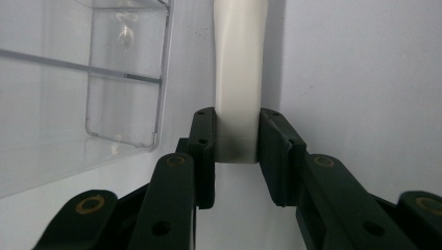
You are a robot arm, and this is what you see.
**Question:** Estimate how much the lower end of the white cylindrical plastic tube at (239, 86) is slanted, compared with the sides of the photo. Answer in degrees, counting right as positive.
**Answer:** -2

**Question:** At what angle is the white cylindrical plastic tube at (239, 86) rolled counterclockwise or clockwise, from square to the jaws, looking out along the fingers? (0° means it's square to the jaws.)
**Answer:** Clockwise by 1 degree

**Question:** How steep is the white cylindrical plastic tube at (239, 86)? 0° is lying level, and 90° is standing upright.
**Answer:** 6 degrees

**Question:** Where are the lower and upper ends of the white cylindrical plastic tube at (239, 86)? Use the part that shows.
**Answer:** (237, 163) and (242, 0)

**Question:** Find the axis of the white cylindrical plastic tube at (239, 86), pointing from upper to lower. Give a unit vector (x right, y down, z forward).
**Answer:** (-0.02, 0.98, 0.19)

